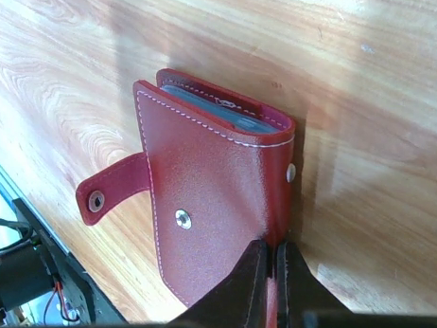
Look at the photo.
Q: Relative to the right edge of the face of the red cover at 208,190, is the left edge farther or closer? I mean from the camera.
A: farther
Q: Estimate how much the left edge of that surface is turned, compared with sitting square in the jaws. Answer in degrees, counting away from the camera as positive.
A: 42
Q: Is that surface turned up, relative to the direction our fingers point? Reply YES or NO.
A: YES
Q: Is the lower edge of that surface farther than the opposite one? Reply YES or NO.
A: YES
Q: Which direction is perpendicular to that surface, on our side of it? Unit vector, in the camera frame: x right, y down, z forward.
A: (-0.75, 0.33, -0.57)
